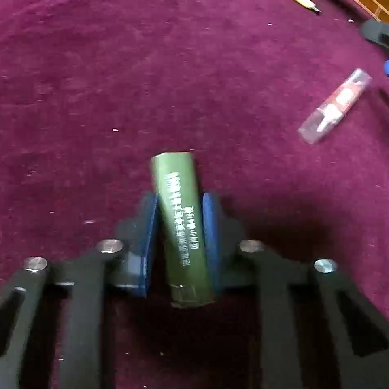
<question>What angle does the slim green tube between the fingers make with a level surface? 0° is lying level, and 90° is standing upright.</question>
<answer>1°</answer>
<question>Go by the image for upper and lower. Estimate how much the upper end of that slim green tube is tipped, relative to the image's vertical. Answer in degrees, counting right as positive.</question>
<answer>-7</answer>
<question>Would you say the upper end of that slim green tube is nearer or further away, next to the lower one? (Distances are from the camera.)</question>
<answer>Further away</answer>
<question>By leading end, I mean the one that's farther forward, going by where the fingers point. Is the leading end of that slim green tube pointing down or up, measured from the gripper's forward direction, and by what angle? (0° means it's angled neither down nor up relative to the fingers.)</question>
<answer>44° up</answer>
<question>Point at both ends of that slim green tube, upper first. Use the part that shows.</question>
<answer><172, 151> and <192, 307></answer>
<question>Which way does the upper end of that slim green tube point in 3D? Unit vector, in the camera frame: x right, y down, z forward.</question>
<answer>x=-0.14, y=-0.95, z=0.29</answer>
